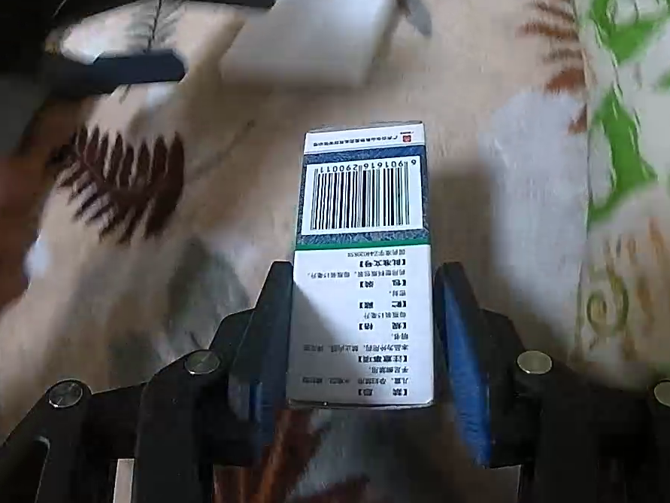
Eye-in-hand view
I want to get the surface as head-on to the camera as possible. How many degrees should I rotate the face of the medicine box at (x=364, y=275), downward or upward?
turn it 20° down
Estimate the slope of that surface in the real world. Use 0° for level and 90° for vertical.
11°
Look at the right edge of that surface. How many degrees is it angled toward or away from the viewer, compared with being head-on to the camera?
8° toward
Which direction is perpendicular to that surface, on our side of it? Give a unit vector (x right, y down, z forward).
(-0.19, -0.38, -0.90)
